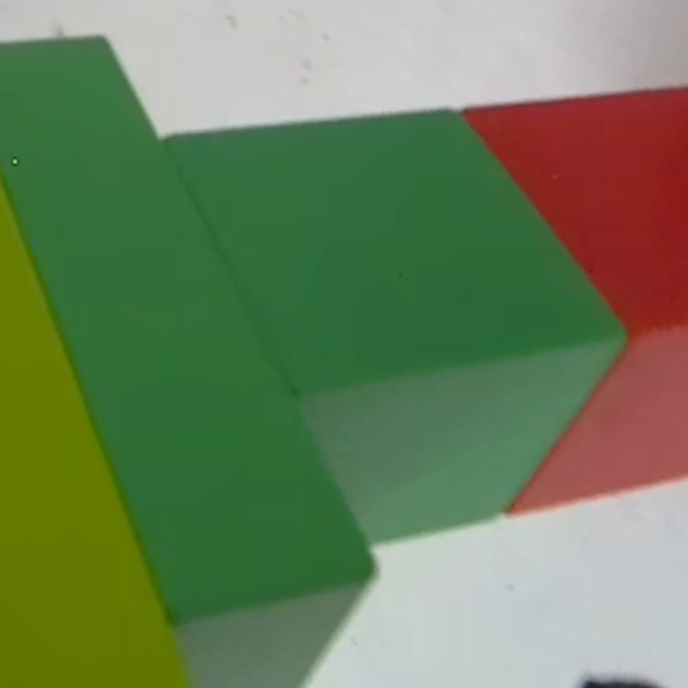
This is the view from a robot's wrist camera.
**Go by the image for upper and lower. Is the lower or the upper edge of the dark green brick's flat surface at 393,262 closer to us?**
lower

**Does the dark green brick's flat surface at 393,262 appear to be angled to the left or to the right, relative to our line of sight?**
right

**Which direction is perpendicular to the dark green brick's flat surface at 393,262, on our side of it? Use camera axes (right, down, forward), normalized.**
(0.33, -0.62, -0.71)

